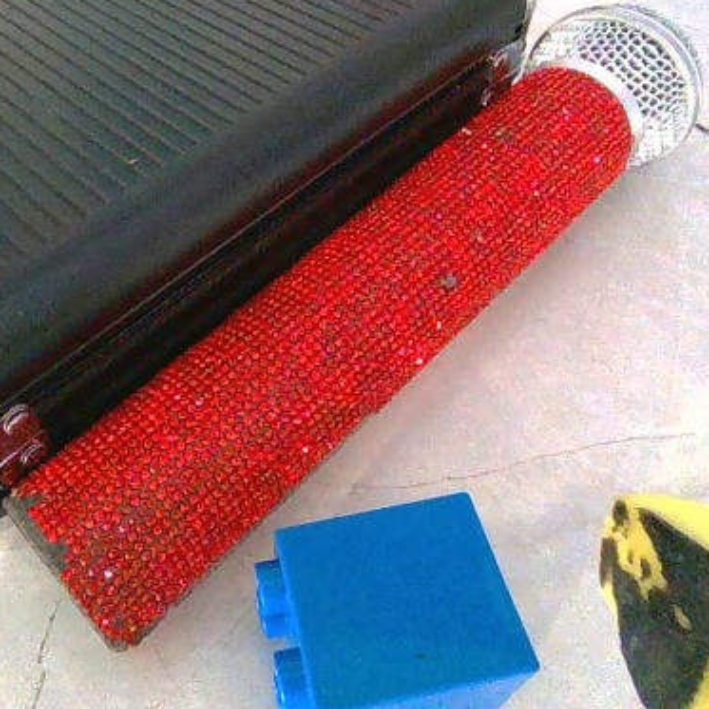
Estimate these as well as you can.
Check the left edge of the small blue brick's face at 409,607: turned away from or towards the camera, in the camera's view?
Towards the camera.

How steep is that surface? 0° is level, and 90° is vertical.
1°.

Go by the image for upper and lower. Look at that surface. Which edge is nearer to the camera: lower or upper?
The lower edge.

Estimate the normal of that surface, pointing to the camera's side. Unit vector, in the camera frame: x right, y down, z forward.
[0.08, -0.55, -0.83]

